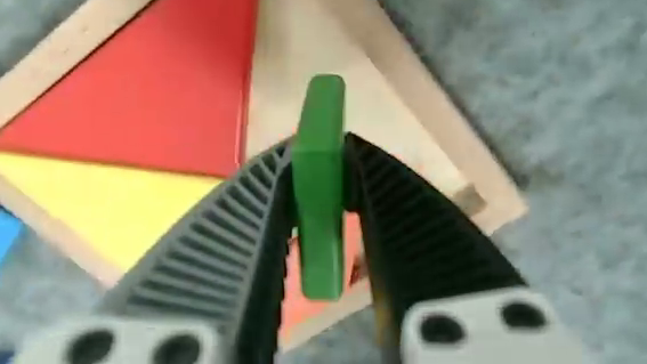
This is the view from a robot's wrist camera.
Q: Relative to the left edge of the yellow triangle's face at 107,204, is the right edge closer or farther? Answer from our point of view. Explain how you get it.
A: Normal (right, down, forward): x=-0.07, y=0.59, z=-0.81
Result: Closer.
